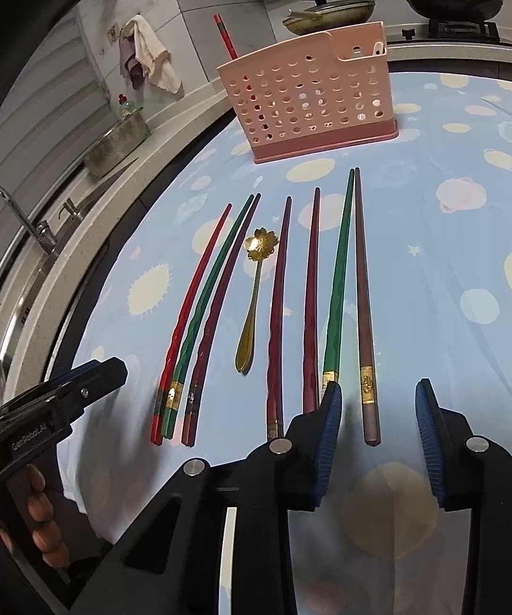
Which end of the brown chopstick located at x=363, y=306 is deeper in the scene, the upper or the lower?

Upper

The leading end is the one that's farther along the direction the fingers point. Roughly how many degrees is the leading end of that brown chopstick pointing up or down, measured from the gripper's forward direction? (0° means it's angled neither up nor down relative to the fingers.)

Up by 44 deg

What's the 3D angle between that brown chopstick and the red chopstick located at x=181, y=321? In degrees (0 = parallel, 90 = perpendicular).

3 deg

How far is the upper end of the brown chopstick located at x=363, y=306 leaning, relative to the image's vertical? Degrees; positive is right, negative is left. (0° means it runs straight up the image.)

-3

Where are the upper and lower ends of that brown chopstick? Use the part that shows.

x=357, y=167 and x=372, y=446

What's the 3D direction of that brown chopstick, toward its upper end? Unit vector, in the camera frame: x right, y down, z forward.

(0.15, -0.83, 0.53)

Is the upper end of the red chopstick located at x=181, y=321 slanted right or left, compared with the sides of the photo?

Right

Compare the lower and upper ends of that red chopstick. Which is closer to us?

Lower

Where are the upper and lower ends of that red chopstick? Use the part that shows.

x=231, y=204 and x=154, y=444

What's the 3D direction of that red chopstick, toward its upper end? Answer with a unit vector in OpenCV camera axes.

(0.20, -0.84, 0.50)

